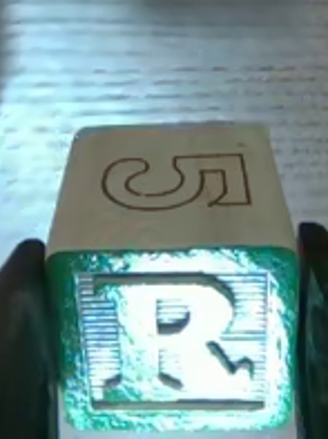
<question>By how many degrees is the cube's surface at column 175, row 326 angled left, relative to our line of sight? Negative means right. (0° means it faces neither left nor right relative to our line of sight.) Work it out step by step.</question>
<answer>Normal (right, down, forward): x=0.00, y=0.49, z=-0.87
Result: -1</answer>
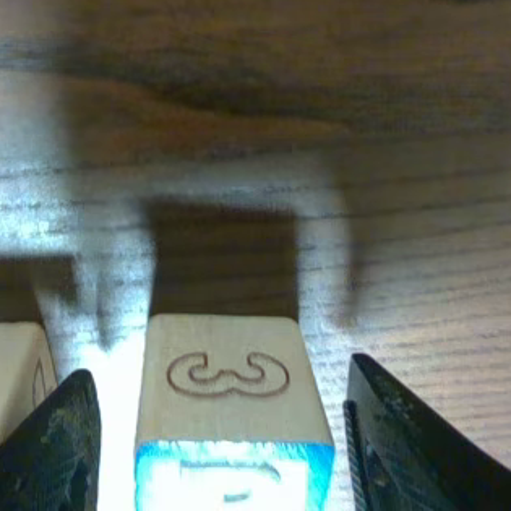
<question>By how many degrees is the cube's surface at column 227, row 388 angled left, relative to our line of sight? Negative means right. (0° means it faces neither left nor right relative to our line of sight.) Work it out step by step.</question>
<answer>Normal (right, down, forward): x=0.10, y=-0.84, z=-0.54
Result: -6</answer>
